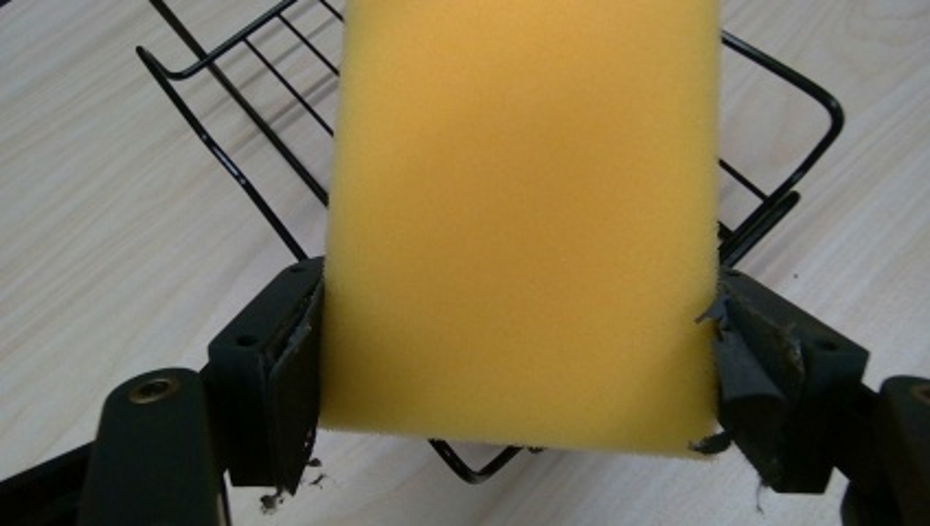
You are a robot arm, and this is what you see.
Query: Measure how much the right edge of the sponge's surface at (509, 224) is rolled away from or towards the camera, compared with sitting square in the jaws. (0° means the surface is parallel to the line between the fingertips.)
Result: towards by 2 deg
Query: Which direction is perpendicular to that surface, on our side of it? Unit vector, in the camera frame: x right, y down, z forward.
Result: (-0.03, -0.03, -1.00)
